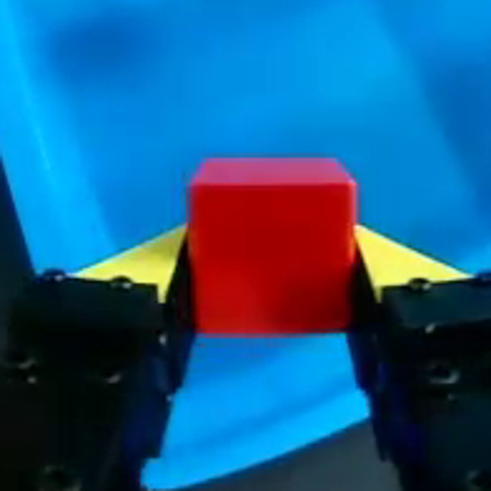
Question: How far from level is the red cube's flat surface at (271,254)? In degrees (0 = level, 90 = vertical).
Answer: 27 deg

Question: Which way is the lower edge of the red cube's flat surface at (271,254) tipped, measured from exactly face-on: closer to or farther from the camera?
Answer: farther

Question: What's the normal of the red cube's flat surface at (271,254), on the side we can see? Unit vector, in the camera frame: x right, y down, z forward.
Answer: [-0.04, 0.40, -0.91]

